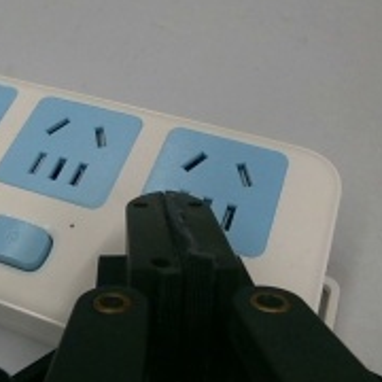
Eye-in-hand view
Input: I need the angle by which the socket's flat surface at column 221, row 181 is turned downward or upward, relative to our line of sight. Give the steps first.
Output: Normal (right, down, forward): (0.02, -0.55, -0.83)
Result: 35 degrees upward
